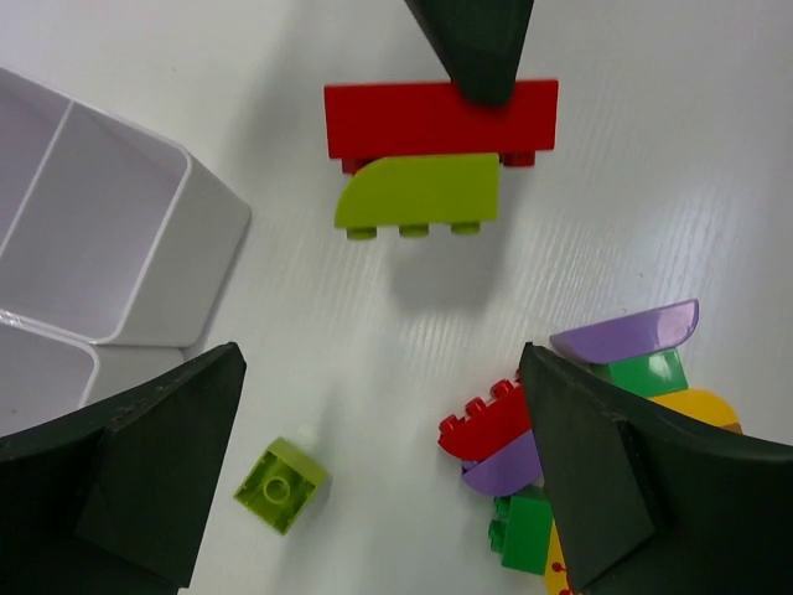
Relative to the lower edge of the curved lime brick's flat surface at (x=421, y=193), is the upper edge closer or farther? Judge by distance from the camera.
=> closer
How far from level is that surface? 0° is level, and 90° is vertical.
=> 29°
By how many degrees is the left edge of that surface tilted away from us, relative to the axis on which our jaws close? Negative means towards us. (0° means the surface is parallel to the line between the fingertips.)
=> 1
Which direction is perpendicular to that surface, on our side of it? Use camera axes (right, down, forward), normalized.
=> [-0.03, 0.35, -0.94]
